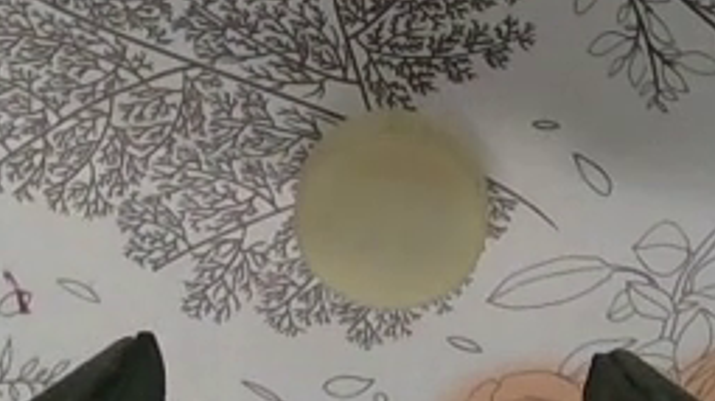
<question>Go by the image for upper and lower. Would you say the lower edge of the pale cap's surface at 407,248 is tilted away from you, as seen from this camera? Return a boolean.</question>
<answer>true</answer>
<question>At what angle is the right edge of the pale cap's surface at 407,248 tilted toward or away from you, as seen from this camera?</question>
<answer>6 degrees toward</answer>
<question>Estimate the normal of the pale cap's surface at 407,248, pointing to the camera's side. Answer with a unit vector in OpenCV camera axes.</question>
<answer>(-0.14, 0.15, -0.98)</answer>
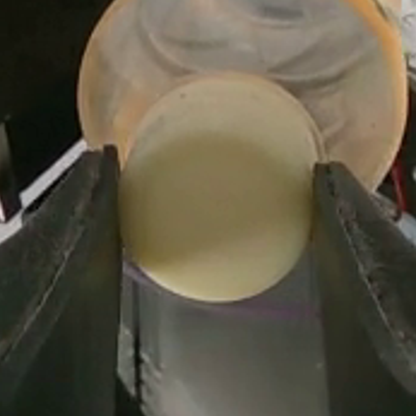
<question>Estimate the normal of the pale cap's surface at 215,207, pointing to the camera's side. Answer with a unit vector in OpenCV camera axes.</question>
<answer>(0.02, 0.36, -0.93)</answer>
